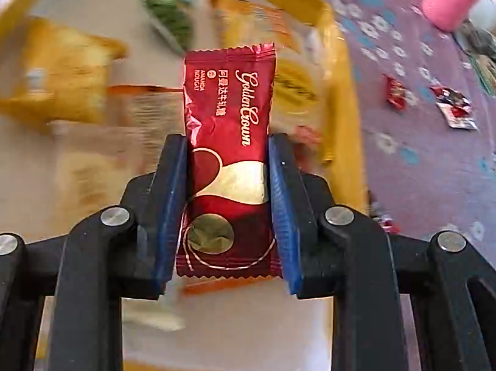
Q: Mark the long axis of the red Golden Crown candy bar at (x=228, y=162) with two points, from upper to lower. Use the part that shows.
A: (x=225, y=42) and (x=231, y=280)
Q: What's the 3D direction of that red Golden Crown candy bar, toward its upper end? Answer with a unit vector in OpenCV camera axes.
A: x=-0.04, y=-0.98, z=0.19
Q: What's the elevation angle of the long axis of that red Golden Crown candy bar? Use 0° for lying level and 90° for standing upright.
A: 11°
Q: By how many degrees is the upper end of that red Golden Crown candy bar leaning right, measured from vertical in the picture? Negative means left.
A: -1
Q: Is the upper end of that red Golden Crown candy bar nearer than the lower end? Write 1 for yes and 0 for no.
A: 0
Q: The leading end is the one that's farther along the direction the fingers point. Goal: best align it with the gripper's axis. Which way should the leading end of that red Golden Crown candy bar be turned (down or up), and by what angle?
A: Turn it down by 43°
